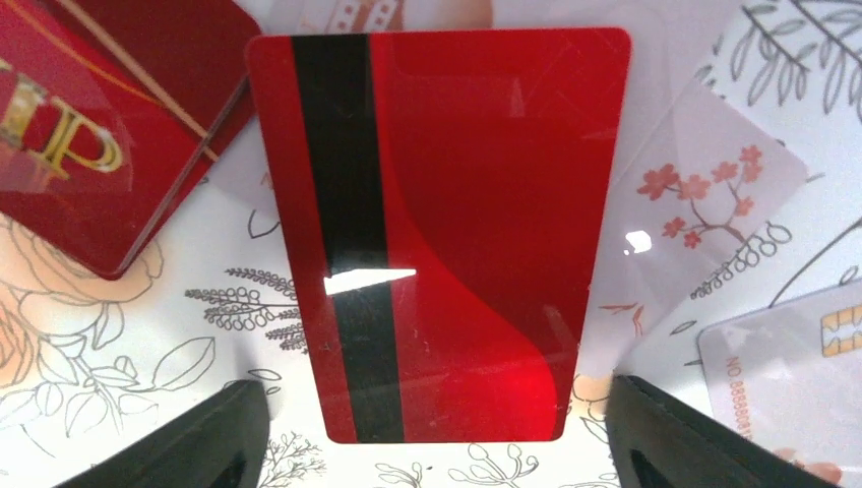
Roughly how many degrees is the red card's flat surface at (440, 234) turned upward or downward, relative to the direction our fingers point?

3 deg downward

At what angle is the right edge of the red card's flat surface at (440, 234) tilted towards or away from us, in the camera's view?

1 deg away from us

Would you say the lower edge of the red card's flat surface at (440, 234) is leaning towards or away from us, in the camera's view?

away from us

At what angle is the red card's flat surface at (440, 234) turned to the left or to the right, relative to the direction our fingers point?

1 deg to the right

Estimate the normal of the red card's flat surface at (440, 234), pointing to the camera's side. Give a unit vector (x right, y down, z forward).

[-0.01, 0.47, -0.88]

